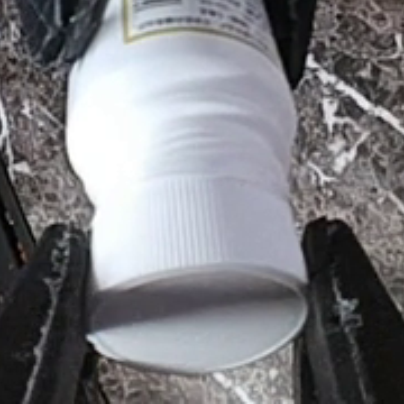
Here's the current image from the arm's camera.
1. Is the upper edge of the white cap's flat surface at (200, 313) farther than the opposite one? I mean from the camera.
Nope.
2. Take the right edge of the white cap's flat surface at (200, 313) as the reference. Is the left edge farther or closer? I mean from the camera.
Closer.
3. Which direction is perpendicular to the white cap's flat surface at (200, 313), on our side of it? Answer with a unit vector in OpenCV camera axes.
x=0.08, y=0.78, z=-0.63
